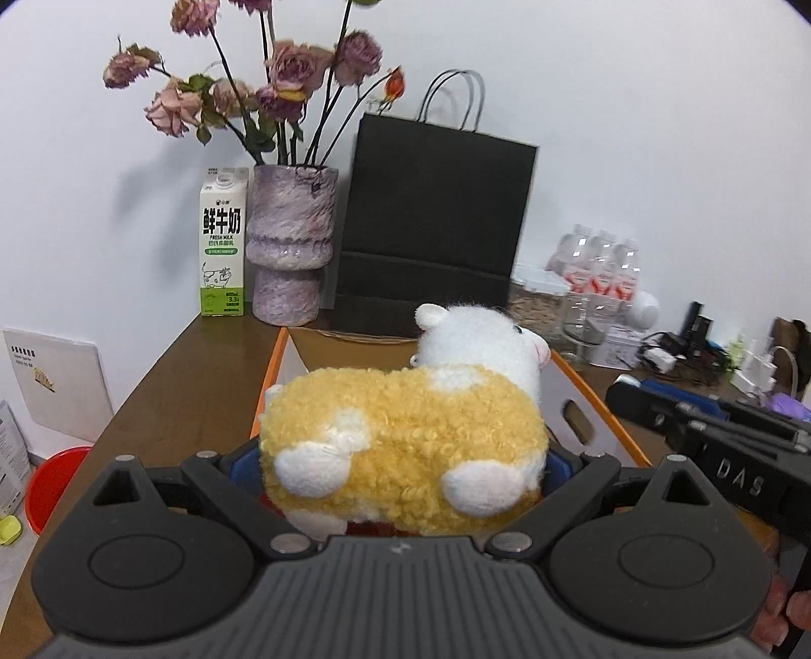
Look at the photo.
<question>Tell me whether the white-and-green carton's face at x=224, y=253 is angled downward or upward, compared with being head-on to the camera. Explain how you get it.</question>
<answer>Normal (right, down, forward): [0.32, 0.42, -0.85]
Result: Down</answer>
